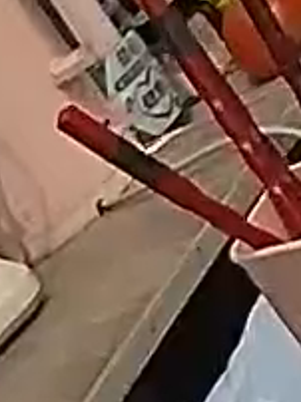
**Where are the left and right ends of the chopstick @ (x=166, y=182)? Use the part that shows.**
(x=59, y=111) and (x=276, y=251)

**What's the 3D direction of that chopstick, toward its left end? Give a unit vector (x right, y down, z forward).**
x=-0.82, y=-0.48, z=-0.31

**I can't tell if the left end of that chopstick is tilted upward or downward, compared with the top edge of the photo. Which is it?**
Up.

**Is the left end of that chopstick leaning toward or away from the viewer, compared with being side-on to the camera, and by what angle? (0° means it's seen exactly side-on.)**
18 degrees toward.

